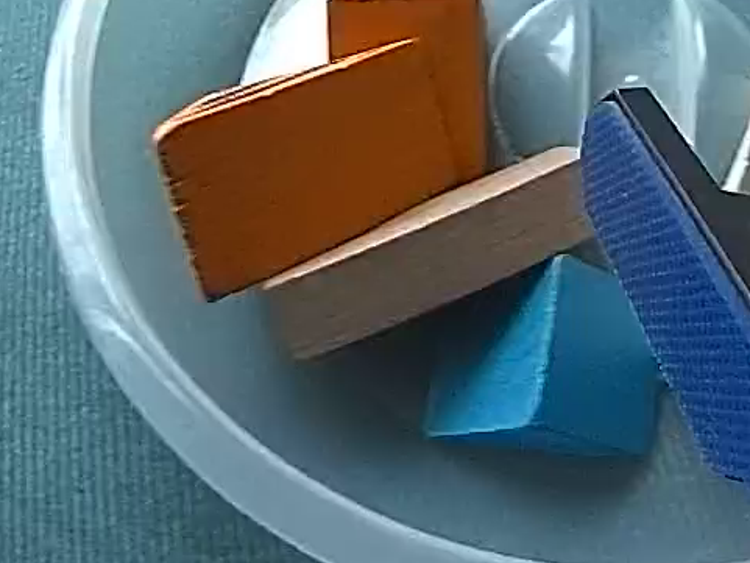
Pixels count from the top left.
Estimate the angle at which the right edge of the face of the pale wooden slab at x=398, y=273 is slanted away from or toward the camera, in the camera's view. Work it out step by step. Normal (right, down, forward): x=0.09, y=0.14, z=-0.99
Result: 6° away
